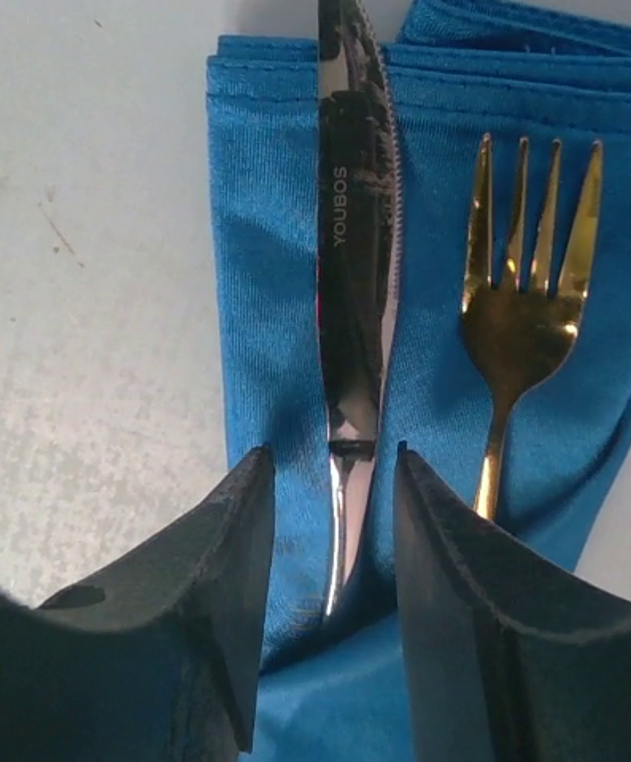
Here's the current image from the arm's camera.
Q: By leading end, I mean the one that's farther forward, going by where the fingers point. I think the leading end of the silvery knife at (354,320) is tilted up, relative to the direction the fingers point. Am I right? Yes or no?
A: yes
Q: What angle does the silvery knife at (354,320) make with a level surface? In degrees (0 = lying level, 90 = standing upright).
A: 4 degrees
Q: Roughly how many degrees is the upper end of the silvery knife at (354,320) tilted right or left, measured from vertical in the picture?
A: right by 1 degree
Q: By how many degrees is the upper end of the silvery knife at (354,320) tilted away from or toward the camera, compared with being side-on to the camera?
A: toward the camera by 32 degrees
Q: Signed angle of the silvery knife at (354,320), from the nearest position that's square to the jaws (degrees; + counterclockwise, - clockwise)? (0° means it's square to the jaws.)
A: 0
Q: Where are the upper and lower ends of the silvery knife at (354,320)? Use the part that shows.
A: (360,0) and (348,618)
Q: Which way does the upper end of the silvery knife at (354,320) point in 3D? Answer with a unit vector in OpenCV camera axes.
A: x=-0.01, y=-0.85, z=-0.52
